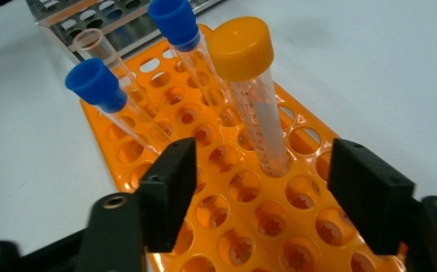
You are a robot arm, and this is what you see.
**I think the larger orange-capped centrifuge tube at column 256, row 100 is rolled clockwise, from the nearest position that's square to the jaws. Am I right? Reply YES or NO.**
NO

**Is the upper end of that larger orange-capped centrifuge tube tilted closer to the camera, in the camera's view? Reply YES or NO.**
YES

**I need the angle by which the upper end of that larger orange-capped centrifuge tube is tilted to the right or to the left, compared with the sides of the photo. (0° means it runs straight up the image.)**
left by 16 deg

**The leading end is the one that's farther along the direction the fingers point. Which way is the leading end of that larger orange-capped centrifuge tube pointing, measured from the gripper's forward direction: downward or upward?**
down

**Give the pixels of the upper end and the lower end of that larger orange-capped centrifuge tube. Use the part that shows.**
column 232, row 19 and column 278, row 176

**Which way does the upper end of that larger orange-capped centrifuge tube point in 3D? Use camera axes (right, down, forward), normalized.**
x=-0.31, y=-0.55, z=-0.78

